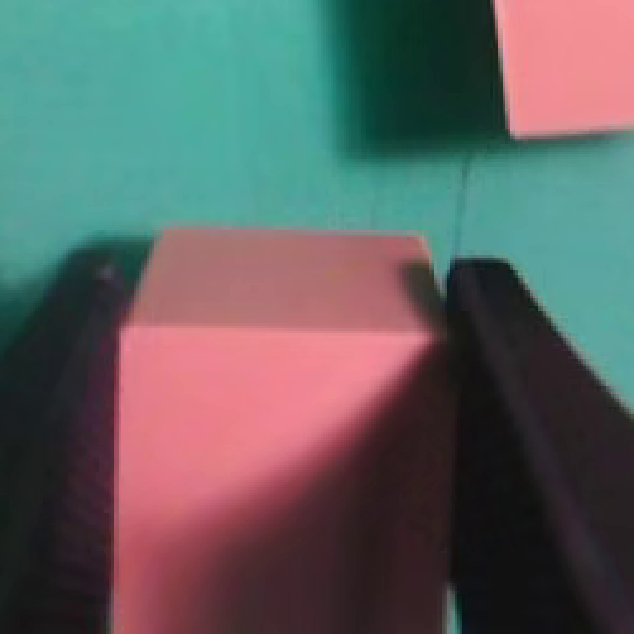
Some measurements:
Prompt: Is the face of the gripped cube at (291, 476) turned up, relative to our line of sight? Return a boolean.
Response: False

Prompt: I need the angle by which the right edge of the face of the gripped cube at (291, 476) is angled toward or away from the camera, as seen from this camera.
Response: Toward the camera by 2°

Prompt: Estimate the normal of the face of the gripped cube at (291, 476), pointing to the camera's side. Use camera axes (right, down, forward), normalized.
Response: x=-0.01, y=0.32, z=-0.95

